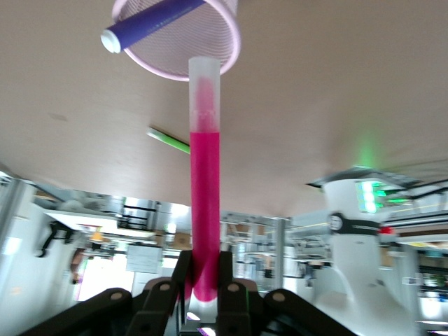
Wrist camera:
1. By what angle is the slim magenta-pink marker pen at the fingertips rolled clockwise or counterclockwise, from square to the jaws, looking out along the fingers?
1 degree clockwise
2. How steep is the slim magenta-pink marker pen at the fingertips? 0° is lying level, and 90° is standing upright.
60 degrees
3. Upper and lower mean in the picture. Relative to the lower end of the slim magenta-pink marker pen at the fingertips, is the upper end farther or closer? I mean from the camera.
closer
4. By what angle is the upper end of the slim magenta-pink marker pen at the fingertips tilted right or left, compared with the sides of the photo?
0 degrees
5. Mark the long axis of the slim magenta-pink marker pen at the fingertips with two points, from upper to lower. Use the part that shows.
(205, 57) and (206, 301)
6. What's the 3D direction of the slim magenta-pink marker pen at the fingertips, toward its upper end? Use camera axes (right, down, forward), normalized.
[0.00, -0.99, -0.17]
